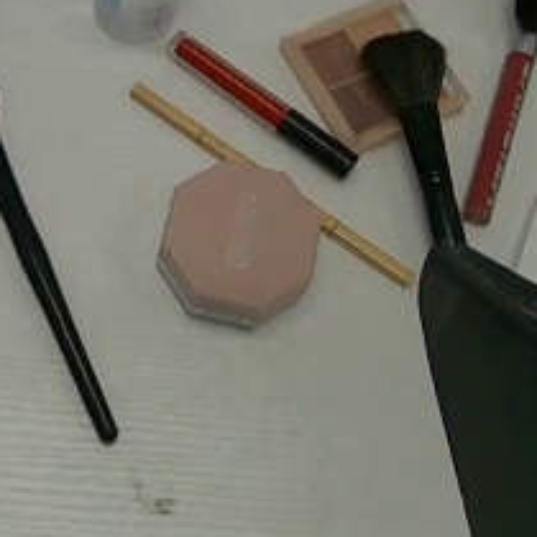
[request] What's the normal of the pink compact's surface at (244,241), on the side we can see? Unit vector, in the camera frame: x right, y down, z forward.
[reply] x=0.17, y=-0.32, z=-0.93
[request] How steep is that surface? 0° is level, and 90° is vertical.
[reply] 2°
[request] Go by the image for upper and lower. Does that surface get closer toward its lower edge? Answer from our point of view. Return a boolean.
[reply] true
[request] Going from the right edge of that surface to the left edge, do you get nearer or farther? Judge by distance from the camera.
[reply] nearer
